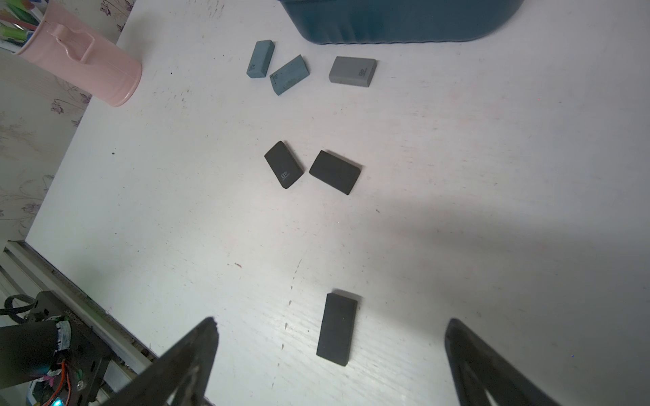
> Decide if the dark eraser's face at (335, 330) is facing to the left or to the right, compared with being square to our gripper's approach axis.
left
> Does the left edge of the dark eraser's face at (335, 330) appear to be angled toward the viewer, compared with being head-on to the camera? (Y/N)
N
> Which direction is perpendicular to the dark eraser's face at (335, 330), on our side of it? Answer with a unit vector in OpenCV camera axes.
(-0.35, -0.25, -0.90)
